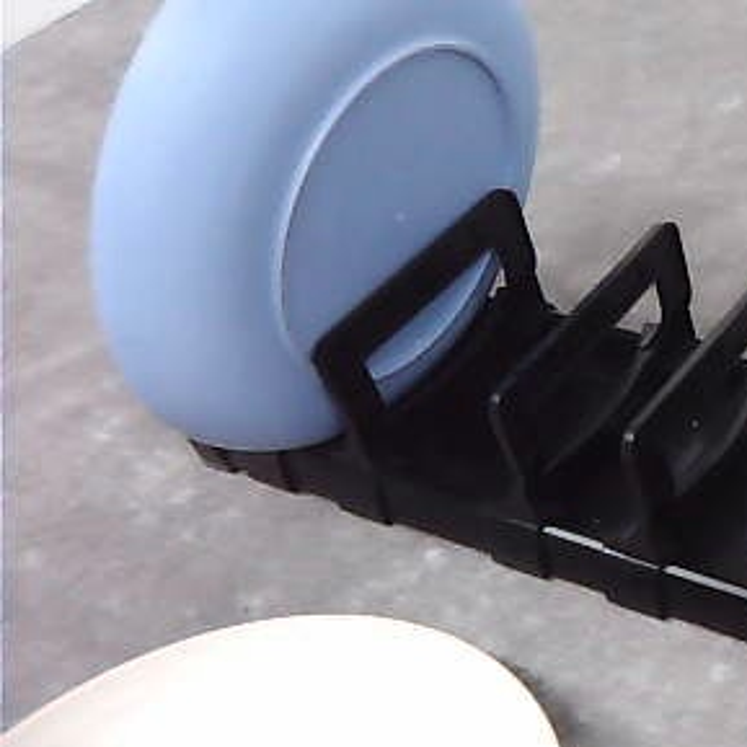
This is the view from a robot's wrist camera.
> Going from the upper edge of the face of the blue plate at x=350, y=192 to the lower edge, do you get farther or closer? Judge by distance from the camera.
Farther
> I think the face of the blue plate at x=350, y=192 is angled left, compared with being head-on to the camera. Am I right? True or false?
False
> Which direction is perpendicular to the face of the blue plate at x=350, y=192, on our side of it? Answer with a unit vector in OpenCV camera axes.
x=0.74, y=0.47, z=-0.48
